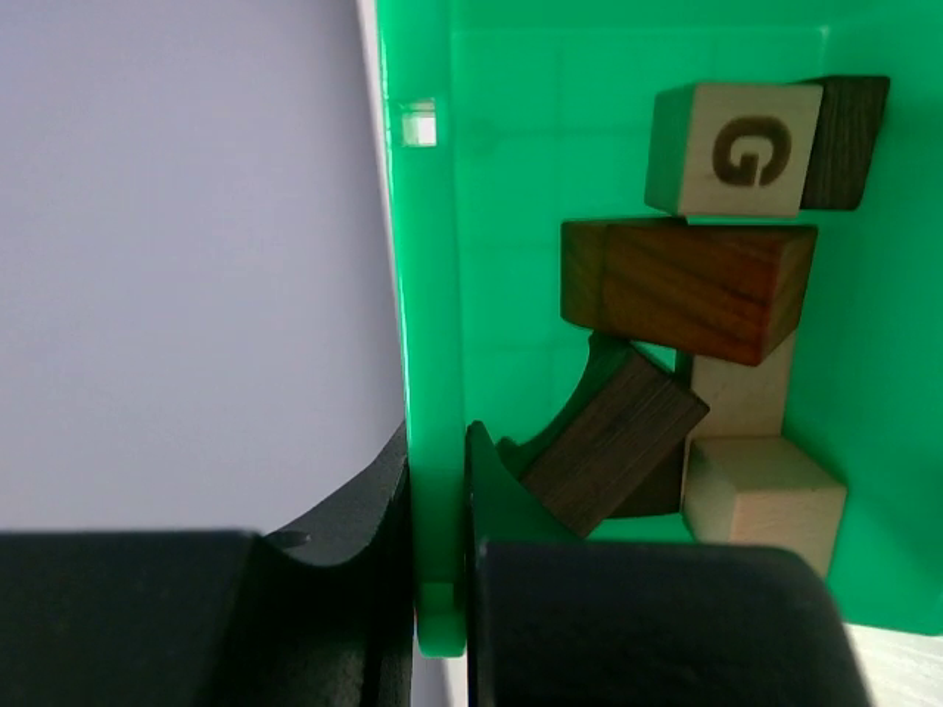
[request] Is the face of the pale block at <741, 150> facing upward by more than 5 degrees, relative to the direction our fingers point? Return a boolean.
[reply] true
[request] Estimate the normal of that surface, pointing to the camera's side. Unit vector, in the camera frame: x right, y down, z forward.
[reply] [0.06, 0.36, -0.93]
